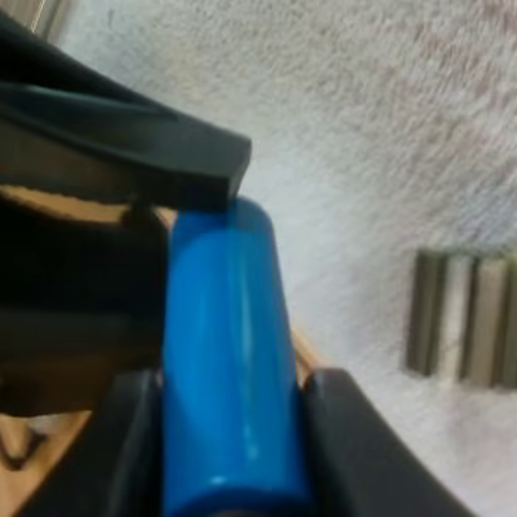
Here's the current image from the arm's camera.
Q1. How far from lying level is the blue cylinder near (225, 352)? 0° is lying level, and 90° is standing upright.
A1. 33°

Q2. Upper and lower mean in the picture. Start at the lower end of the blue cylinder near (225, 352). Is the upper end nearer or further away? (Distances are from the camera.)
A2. further away

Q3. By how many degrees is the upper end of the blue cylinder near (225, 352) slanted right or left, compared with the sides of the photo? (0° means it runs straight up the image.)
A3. 2° left

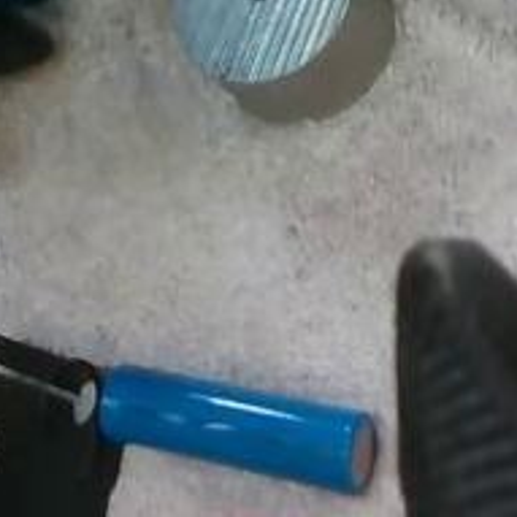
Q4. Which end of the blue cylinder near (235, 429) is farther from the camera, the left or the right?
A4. left

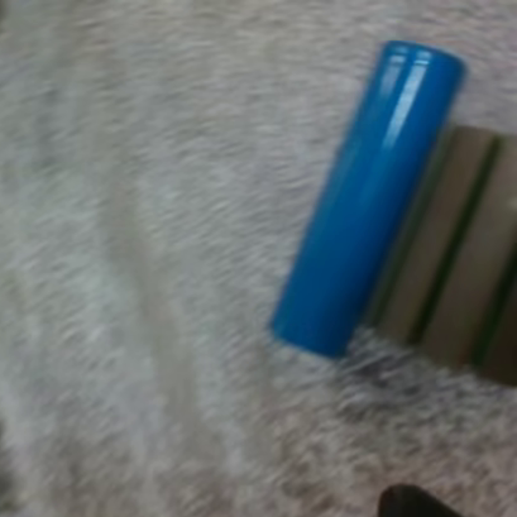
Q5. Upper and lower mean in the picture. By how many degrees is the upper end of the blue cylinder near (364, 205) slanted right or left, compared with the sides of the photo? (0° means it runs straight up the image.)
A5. 22° right

